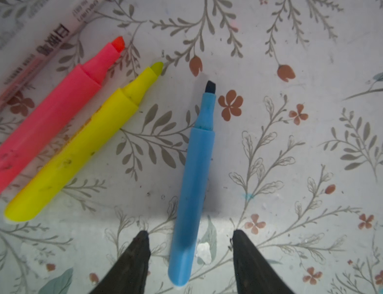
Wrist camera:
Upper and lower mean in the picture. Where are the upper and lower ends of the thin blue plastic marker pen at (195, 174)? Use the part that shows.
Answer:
(211, 81) and (176, 285)
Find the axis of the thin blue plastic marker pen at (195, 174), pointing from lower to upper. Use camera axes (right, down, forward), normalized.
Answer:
x=0.17, y=-0.98, z=-0.11
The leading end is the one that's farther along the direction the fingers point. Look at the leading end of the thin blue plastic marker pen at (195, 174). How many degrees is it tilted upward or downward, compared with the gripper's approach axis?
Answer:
69 degrees up
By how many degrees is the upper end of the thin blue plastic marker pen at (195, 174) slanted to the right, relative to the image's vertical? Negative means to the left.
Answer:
10
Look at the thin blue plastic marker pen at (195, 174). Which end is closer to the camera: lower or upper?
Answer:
upper
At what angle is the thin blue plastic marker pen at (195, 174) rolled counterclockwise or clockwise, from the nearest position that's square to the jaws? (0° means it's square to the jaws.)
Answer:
11 degrees CW
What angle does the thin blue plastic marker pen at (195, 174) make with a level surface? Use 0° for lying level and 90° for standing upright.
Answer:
2 degrees
